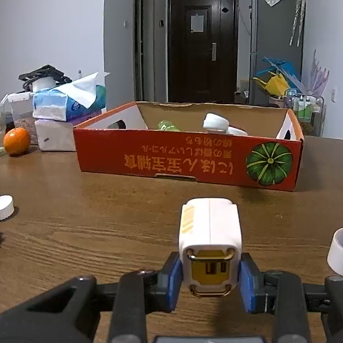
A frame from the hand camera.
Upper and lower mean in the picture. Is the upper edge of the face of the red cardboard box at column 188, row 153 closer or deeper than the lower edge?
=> closer
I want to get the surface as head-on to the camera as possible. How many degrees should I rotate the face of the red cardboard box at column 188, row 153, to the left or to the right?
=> turn it right by 16°
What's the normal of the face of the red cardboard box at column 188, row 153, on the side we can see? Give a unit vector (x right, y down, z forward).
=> [-0.31, 0.43, -0.85]
